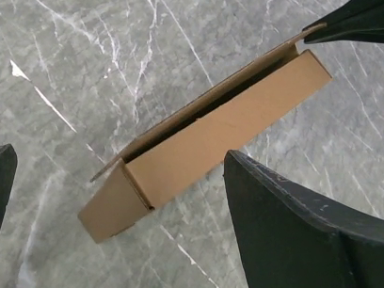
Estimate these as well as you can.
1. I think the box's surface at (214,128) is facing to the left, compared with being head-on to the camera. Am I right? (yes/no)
No
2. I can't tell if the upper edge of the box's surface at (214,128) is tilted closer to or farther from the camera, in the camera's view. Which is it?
Farther from the camera
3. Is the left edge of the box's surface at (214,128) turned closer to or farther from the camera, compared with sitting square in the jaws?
Closer to the camera
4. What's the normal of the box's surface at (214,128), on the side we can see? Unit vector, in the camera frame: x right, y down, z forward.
[0.48, -0.31, -0.82]
